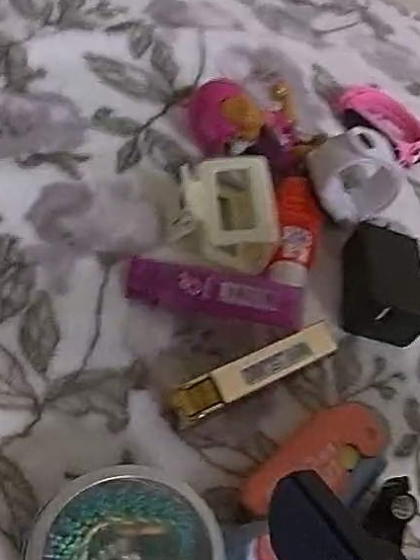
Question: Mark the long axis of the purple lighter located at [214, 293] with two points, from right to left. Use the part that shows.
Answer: [303, 310] and [124, 276]

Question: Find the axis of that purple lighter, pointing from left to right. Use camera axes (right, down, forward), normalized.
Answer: (0.98, 0.18, 0.00)

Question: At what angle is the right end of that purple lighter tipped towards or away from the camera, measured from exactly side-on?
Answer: 1 deg away

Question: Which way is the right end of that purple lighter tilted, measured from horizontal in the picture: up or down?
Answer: down

